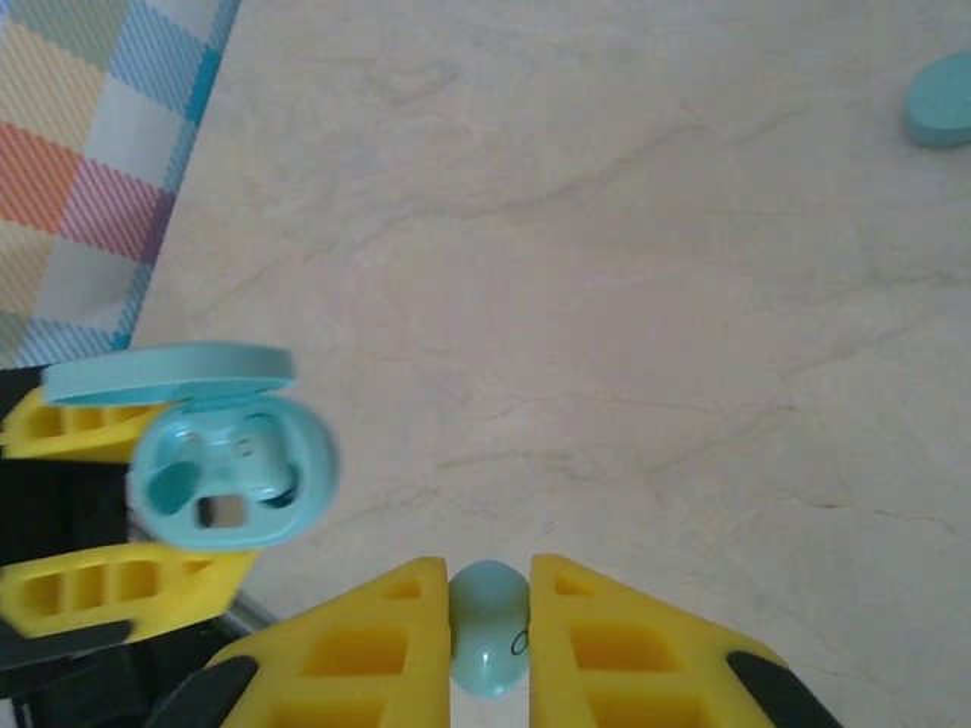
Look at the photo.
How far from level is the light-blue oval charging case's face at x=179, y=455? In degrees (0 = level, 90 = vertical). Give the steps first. Normal (right, down, forward): x=-0.22, y=-0.12, z=-0.97
Up: x=-0.47, y=-0.15, z=-0.87
Result: 16°
